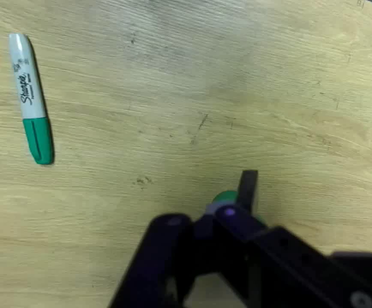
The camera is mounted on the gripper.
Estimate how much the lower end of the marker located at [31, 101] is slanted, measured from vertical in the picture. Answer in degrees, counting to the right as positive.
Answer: 12
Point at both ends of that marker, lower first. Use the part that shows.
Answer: [45, 164] and [16, 33]
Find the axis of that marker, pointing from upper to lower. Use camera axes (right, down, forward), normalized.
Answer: x=0.10, y=0.97, z=0.20
